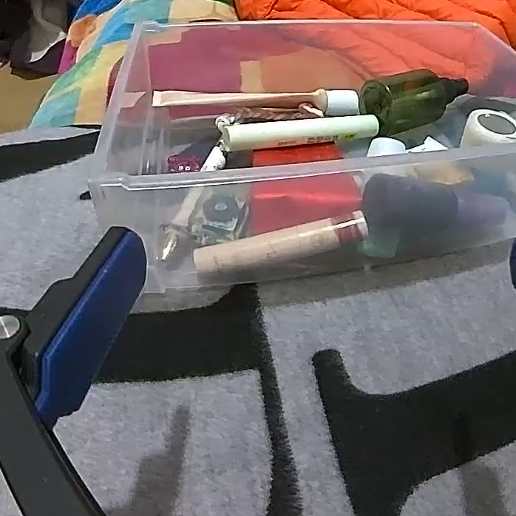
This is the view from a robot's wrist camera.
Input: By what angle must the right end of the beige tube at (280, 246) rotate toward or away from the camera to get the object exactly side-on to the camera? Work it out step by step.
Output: Ends: right (366, 224); left (194, 265)
Axis, left to right (right, down, forward): [0.97, -0.23, -0.07]
Result: Turn it away from the camera by 1 deg
